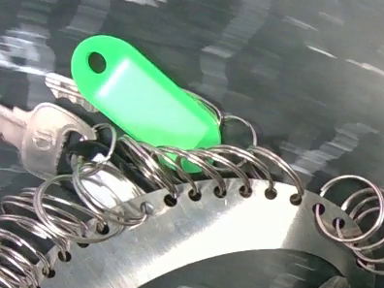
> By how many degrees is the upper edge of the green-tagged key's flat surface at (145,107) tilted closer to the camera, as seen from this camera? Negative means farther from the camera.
2
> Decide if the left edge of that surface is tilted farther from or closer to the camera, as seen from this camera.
Farther from the camera
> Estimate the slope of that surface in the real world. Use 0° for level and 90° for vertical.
6 degrees
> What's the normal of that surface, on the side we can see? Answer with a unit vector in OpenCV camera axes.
[-0.31, 0.10, -0.94]
